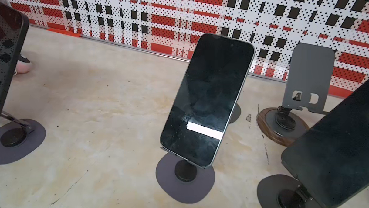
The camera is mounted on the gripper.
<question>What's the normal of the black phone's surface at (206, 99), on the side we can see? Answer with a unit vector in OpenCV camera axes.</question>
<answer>x=-0.26, y=-0.20, z=-0.94</answer>
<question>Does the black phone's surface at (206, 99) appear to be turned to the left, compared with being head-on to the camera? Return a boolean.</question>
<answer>True</answer>
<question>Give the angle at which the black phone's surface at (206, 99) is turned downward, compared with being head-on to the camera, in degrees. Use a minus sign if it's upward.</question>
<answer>-13</answer>
